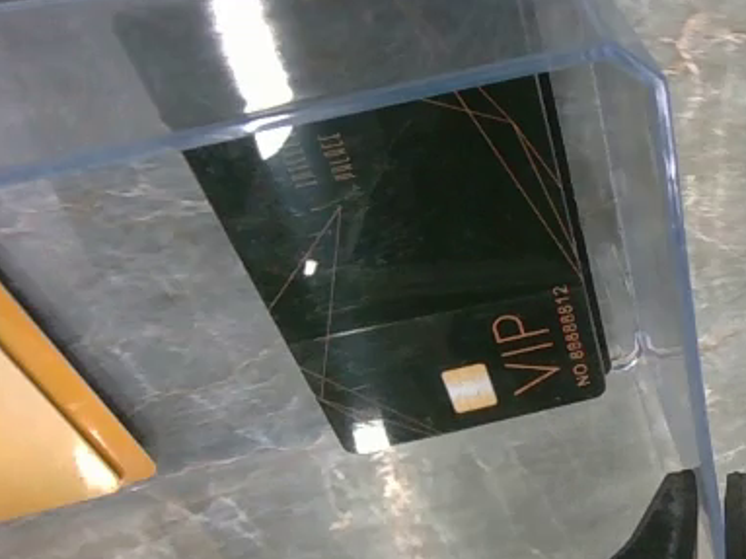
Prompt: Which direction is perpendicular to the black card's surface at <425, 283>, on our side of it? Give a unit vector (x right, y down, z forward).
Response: [-0.09, 0.51, -0.85]

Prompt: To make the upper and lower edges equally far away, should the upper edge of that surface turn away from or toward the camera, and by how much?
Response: Turn it 31° away from the camera

